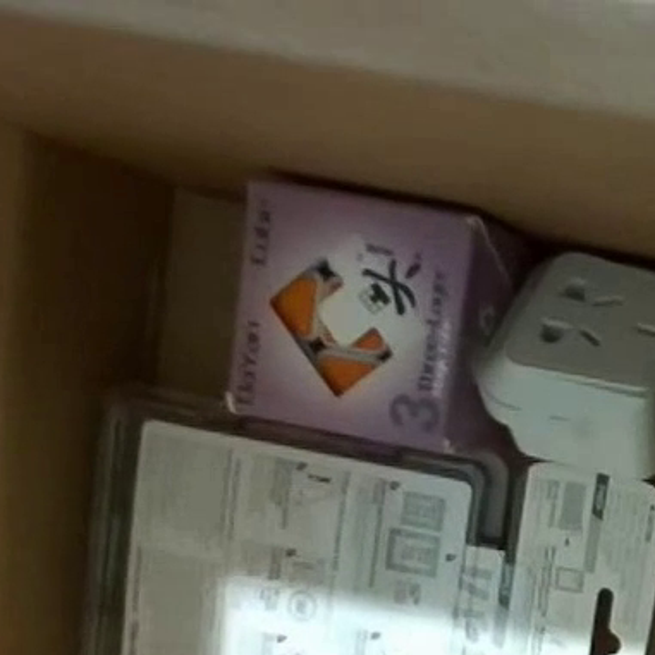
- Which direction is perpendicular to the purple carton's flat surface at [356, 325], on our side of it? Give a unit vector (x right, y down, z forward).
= (-0.44, -0.12, -0.89)
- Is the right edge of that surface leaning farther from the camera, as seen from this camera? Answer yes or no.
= no
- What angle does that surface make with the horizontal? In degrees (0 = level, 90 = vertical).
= 9°
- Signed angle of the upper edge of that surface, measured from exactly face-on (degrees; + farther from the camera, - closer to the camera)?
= 8
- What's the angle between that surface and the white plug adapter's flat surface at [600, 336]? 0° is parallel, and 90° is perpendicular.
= 39°
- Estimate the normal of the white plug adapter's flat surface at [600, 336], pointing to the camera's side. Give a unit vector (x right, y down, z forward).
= (-0.18, -0.70, -0.69)
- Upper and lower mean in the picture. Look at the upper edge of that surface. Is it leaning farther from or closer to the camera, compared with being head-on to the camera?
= farther from the camera
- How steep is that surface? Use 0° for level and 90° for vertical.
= 47°
